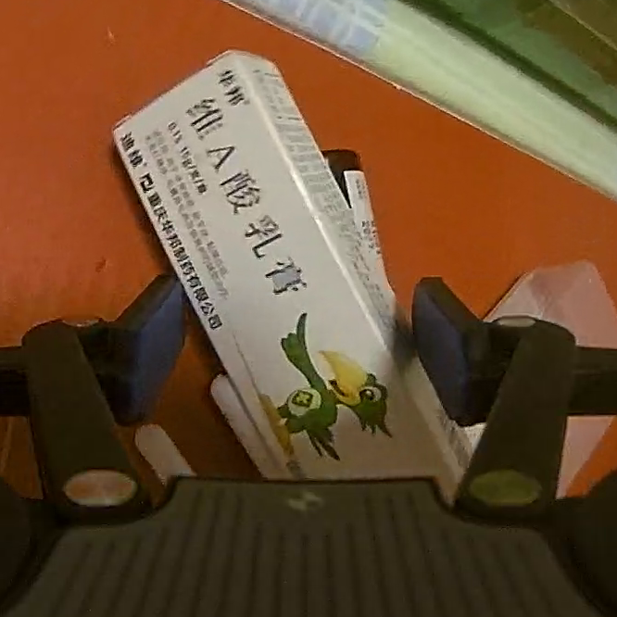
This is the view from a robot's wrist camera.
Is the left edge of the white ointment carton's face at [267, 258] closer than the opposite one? no
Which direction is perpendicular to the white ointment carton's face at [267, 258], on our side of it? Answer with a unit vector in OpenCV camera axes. x=-0.35, y=0.11, z=-0.93
